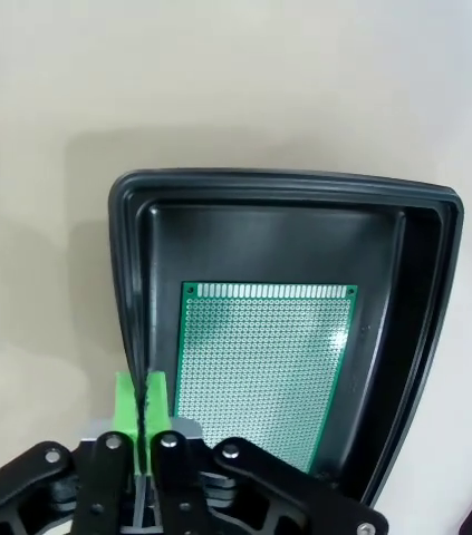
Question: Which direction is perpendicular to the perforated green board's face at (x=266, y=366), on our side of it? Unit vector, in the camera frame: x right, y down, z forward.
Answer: x=0.22, y=0.27, z=-0.94

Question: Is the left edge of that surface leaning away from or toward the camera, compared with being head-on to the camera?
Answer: Toward

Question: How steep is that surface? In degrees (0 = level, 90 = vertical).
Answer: 1°

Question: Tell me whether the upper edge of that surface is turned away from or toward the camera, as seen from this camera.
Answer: Toward

